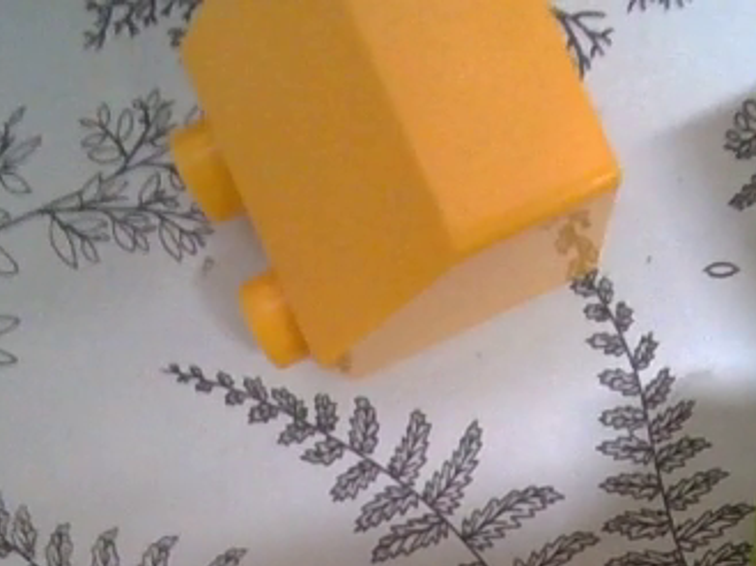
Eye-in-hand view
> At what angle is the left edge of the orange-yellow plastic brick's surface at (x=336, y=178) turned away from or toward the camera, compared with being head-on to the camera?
Away by 52 degrees
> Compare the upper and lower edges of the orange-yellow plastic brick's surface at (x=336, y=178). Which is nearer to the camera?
Upper
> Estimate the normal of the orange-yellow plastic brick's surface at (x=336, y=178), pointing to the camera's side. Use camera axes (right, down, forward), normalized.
x=-0.75, y=0.20, z=-0.63
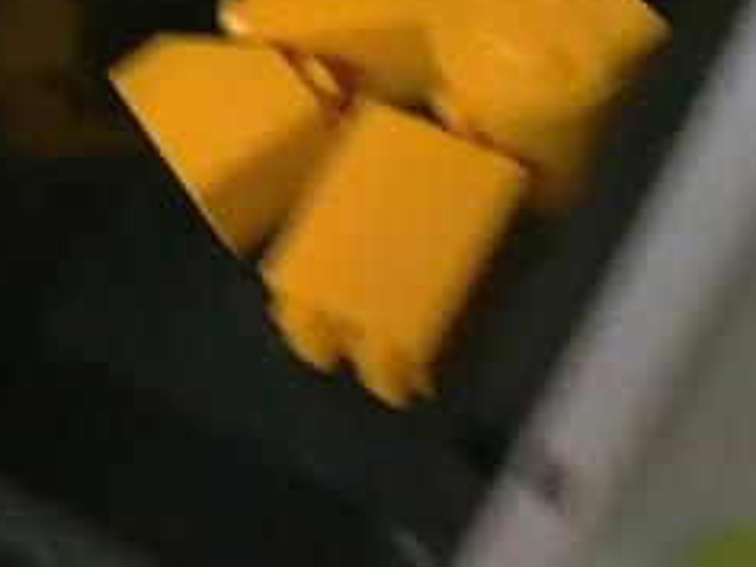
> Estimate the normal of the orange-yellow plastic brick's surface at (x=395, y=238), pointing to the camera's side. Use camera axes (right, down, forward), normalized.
x=-0.12, y=-0.33, z=-0.94
